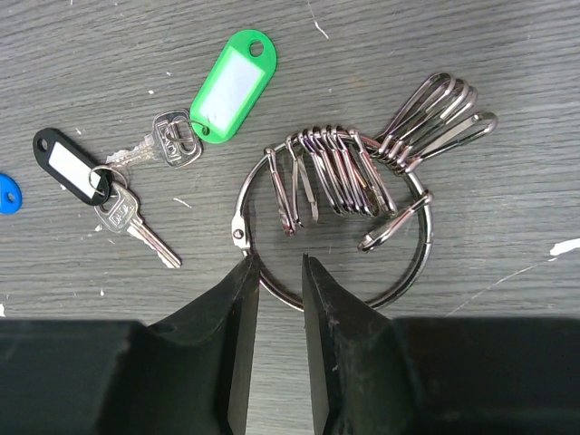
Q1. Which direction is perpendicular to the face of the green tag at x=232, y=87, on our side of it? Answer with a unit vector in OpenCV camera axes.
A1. [-0.20, 0.25, -0.95]

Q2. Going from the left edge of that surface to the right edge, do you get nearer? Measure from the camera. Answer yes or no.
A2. yes

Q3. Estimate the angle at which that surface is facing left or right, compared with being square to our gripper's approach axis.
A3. left by 15°

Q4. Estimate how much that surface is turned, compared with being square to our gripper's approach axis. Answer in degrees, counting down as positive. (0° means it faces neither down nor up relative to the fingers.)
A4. -35

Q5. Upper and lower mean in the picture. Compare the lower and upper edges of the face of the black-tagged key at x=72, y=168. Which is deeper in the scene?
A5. lower

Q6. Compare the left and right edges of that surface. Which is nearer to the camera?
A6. right

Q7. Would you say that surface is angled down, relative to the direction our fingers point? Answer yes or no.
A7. no

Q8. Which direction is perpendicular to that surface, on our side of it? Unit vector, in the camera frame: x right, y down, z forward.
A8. [-0.25, 0.23, -0.94]

